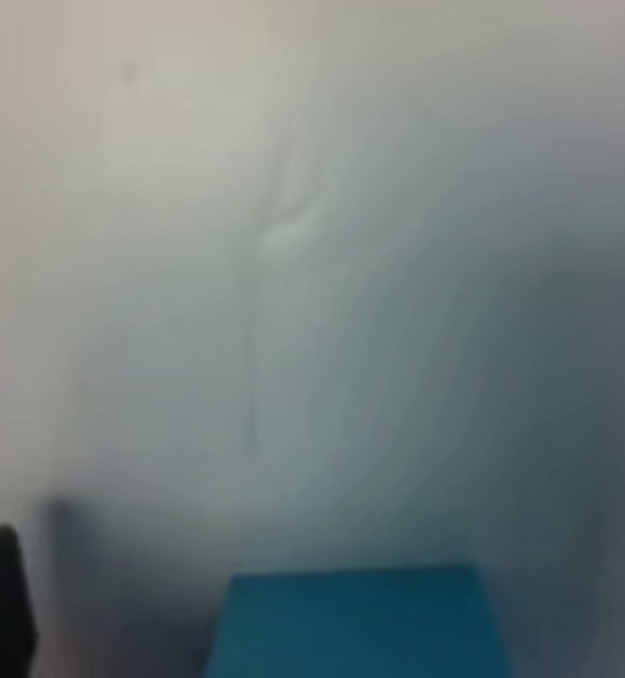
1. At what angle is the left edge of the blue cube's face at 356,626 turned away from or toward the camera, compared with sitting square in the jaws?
2 degrees away from the camera
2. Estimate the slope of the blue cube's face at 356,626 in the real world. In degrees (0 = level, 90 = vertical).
90 degrees
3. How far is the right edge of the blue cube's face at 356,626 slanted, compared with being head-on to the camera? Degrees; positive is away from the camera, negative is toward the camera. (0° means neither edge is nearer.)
-2
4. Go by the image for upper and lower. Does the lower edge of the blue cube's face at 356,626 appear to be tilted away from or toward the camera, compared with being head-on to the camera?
toward the camera
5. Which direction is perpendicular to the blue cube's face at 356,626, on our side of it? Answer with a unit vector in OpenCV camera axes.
(-0.03, -0.97, -0.23)
